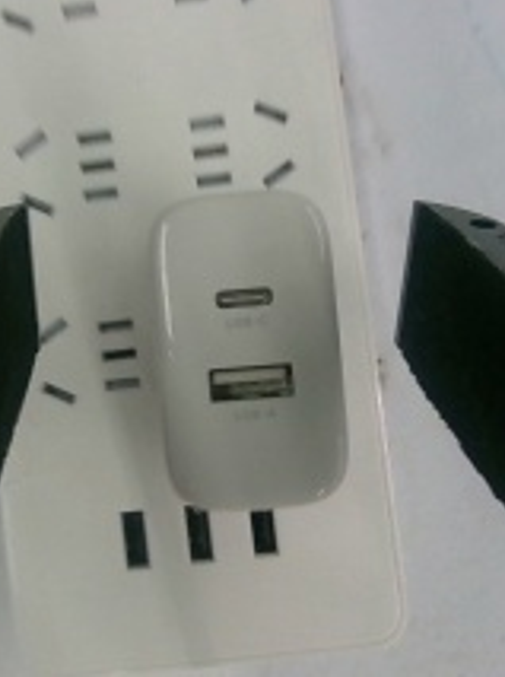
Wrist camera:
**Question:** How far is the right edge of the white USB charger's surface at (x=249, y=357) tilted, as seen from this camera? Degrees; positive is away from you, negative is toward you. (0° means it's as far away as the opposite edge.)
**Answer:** 4

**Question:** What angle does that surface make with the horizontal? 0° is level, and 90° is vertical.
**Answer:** 1 degree

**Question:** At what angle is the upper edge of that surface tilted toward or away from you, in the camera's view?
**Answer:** 2 degrees toward

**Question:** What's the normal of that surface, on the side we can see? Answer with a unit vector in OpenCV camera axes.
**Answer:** (0.07, 0.01, -1.00)

